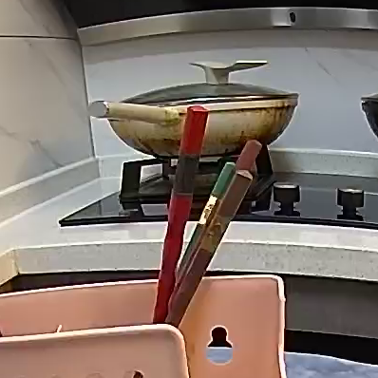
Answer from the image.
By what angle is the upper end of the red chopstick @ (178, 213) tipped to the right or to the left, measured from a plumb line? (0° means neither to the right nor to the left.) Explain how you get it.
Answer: Ends: upper (199, 105); lower (159, 323)
Axis, lower to upper (right, down, forward): x=0.17, y=-0.94, z=-0.31
Up: x=-0.06, y=-0.98, z=-0.18
Result: right by 13°
